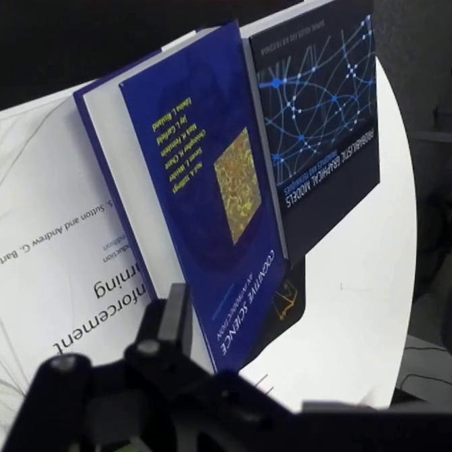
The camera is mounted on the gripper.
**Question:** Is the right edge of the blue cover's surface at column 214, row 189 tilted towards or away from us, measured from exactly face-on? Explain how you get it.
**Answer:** Normal (right, down, forward): x=0.90, y=0.02, z=-0.43
Result: Away from us

